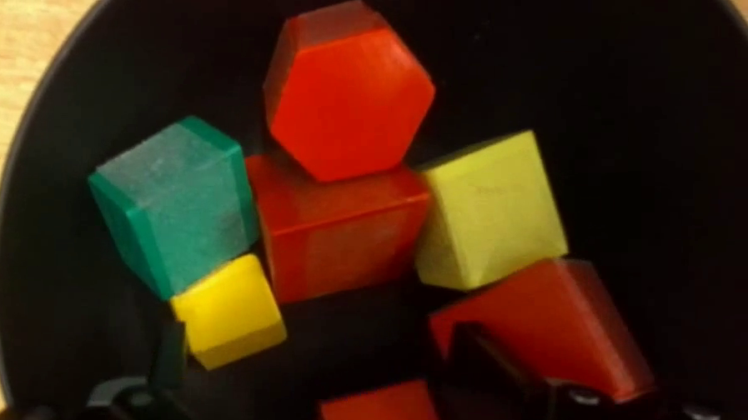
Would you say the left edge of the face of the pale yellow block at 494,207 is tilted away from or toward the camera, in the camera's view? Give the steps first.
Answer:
Normal (right, down, forward): (0.38, -0.11, -0.92)
Result: toward
